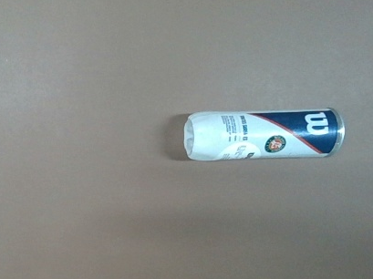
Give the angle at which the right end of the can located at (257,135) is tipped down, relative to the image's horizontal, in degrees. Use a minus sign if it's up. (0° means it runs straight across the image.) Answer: -2
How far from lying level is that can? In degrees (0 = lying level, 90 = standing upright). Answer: 2 degrees
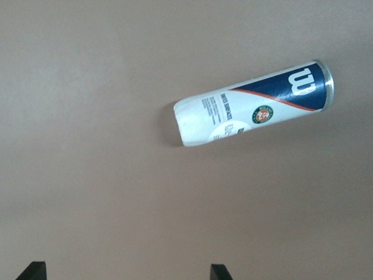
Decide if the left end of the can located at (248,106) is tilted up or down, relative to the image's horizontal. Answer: Down
